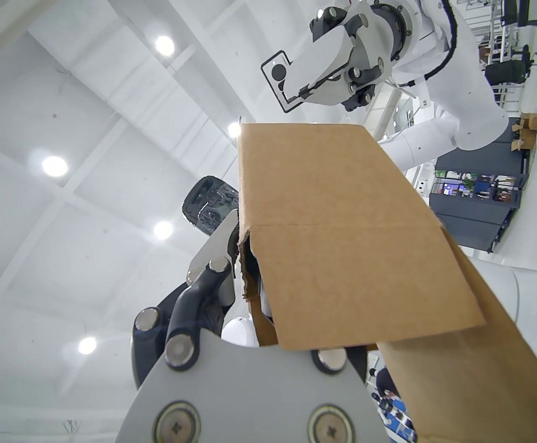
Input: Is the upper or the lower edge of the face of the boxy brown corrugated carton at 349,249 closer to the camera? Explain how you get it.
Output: Normal (right, down, forward): x=0.04, y=-0.55, z=-0.83
Result: The lower edge.
